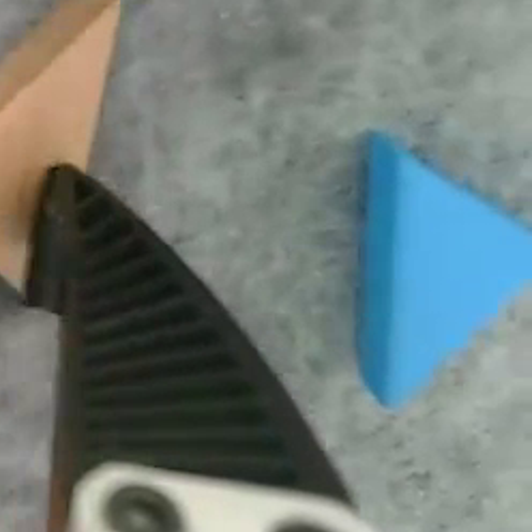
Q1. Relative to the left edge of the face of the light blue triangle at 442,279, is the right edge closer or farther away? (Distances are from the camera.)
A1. Farther away.

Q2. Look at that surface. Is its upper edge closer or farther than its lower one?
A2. Closer.

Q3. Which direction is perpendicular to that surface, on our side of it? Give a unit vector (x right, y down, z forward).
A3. x=0.45, y=0.62, z=-0.65

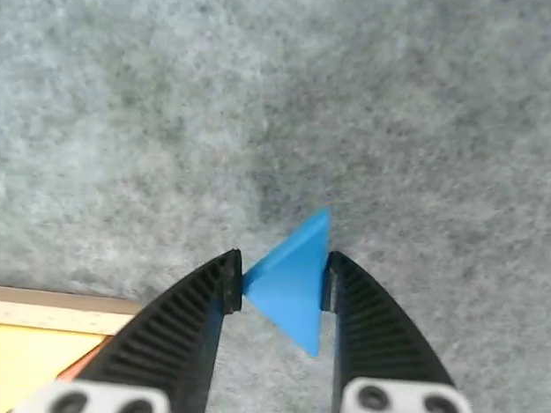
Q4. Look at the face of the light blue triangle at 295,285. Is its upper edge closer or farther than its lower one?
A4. Closer.

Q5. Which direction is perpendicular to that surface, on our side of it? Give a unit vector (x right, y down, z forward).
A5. x=0.07, y=0.54, z=-0.84

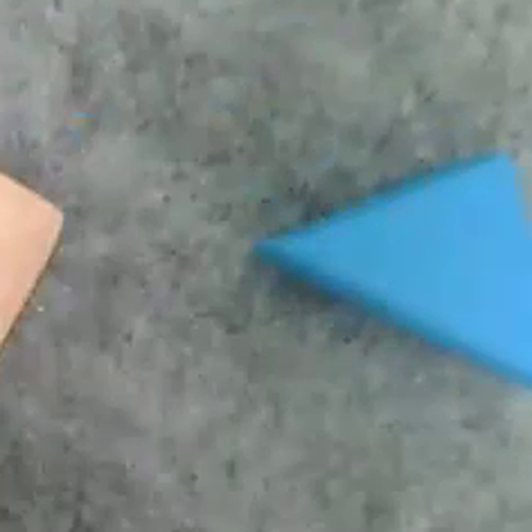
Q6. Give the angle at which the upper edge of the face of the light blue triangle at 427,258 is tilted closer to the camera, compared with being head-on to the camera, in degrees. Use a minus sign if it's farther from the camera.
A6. 4

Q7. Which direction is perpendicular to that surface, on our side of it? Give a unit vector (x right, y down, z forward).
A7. x=0.53, y=0.06, z=-0.85

